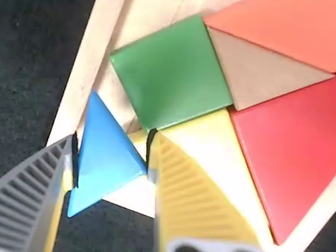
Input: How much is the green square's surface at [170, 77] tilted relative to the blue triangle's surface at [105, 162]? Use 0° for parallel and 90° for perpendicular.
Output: 5°
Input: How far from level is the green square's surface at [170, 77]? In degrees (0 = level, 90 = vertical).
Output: 3°
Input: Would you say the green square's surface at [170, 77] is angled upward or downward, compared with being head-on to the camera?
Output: Downward
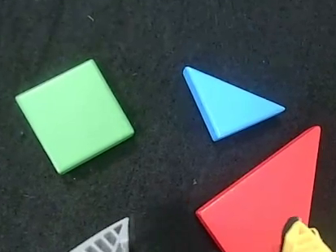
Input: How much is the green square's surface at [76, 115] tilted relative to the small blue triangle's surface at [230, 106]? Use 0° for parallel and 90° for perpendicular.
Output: 1°
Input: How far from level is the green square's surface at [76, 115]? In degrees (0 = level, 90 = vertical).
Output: 1°
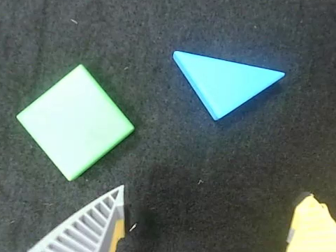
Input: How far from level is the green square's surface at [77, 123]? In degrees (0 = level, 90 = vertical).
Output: 1°
